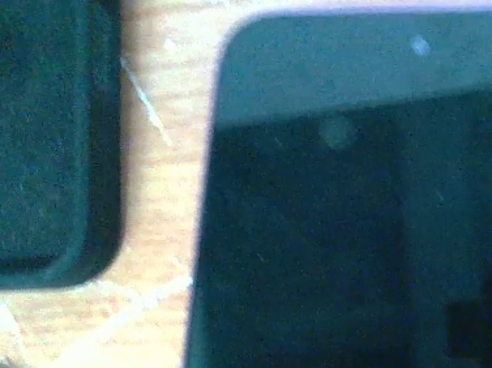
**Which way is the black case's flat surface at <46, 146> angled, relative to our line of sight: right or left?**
left

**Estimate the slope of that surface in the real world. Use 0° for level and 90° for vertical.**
2°

